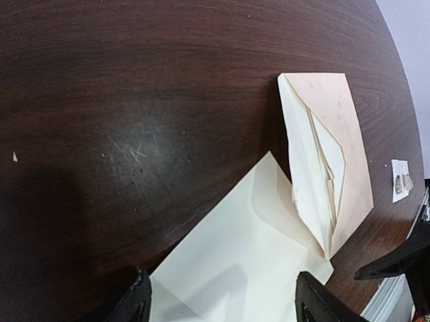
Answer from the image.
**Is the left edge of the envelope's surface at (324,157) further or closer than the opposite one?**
Closer

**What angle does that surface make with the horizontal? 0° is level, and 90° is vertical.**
1 degree

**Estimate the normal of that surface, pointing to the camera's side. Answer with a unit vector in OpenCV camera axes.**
x=0.47, y=-0.09, z=-0.88

